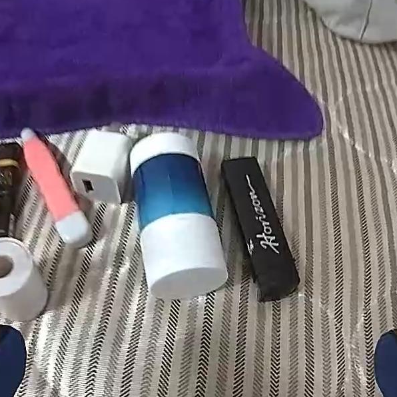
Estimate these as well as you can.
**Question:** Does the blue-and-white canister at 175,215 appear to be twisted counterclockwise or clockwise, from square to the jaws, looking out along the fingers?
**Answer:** CCW

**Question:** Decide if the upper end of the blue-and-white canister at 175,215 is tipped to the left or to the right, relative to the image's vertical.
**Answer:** Left

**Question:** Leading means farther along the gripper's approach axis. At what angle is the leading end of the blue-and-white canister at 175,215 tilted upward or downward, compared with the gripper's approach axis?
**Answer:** Up by 45°

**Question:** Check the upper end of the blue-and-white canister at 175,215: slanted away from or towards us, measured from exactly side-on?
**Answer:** Away

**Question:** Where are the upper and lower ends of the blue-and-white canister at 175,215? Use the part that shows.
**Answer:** 157,133 and 193,297

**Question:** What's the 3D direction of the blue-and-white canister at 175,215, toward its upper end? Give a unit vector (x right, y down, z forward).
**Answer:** [-0.21, -0.83, 0.51]

